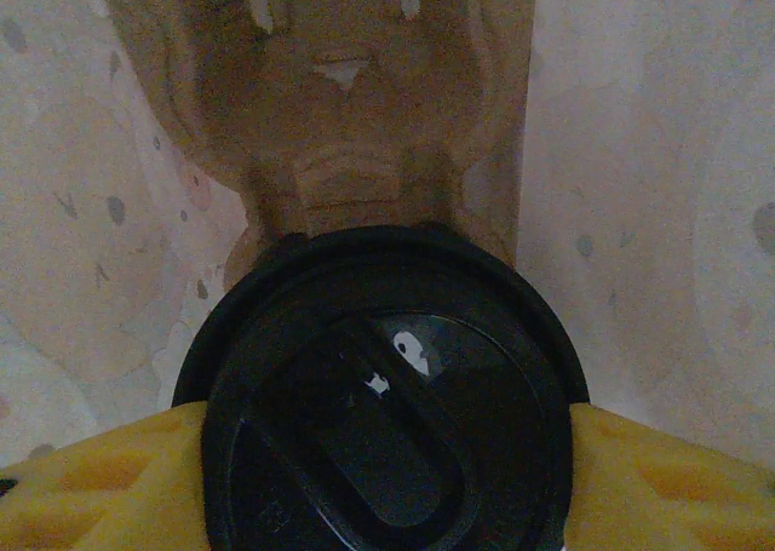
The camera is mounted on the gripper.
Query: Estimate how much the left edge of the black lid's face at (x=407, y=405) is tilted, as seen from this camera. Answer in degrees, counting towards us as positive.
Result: 8
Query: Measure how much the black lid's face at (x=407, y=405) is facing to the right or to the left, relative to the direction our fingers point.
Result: 6 deg right
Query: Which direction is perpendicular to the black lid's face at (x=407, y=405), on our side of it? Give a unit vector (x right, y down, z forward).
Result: (0.09, 0.02, -1.00)
